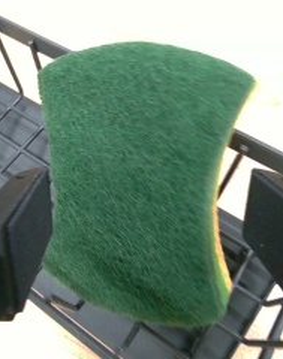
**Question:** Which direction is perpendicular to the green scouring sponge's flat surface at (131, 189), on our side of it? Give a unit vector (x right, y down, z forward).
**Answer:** [-0.32, 0.19, -0.93]

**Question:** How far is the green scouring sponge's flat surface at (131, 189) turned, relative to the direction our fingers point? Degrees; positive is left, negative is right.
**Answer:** 22

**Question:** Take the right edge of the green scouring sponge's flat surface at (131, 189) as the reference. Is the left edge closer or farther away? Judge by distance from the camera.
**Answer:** Farther away.

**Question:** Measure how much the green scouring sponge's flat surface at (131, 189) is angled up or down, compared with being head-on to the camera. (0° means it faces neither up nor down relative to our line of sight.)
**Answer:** Down by 14°.

